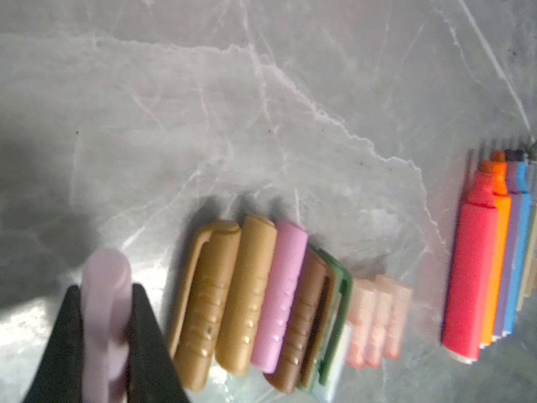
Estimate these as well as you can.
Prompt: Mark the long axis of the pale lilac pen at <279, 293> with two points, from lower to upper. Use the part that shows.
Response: <260, 370> and <297, 224>

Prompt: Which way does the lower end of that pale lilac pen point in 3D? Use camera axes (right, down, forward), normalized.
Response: (-0.28, 0.96, 0.02)

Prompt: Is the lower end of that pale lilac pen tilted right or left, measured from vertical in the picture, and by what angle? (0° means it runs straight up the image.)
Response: 14° left

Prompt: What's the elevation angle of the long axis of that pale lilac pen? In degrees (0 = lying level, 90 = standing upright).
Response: 3°

